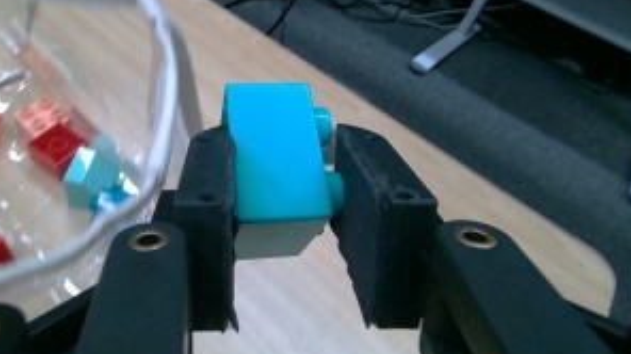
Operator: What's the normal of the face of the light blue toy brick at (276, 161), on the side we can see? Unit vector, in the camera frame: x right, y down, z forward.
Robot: (0.19, -0.46, -0.87)
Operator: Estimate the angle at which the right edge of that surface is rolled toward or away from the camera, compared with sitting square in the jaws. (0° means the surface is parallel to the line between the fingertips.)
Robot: away by 3°
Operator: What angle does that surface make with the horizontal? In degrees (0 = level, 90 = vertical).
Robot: 12°
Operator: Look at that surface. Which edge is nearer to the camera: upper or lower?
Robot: lower
